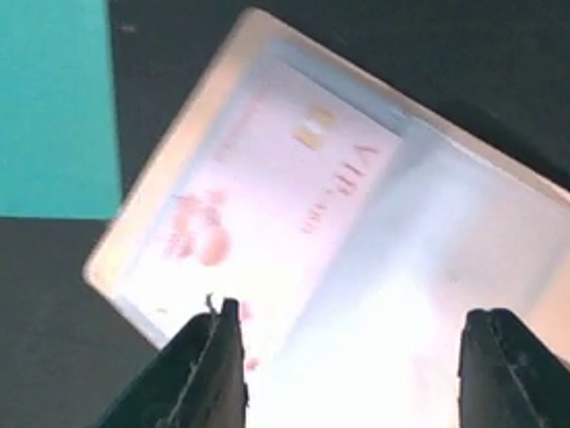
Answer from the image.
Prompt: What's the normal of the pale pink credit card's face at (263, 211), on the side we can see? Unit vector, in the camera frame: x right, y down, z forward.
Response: [-0.47, -0.12, -0.87]

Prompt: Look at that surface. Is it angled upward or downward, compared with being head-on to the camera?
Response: up

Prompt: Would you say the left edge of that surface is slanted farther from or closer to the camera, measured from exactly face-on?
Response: farther

